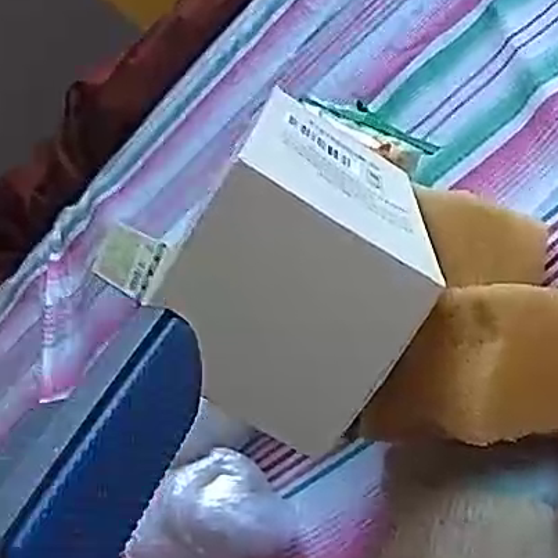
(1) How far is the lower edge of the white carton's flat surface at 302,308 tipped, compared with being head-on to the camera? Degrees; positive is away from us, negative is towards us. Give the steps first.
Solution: Normal (right, down, forward): [-0.10, 0.36, -0.93]
Result: 23
